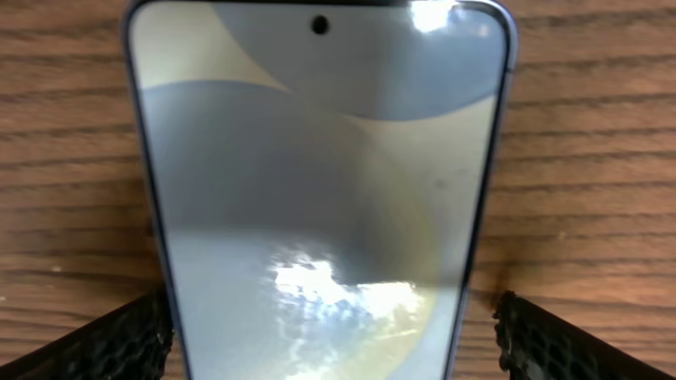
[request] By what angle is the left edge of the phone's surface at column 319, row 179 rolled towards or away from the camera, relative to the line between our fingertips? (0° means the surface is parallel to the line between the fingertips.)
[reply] 1 degree towards
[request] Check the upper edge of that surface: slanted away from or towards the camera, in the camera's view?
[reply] Towards
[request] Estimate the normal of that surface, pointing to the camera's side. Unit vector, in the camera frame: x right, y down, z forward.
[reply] x=0.02, y=0.37, z=-0.93
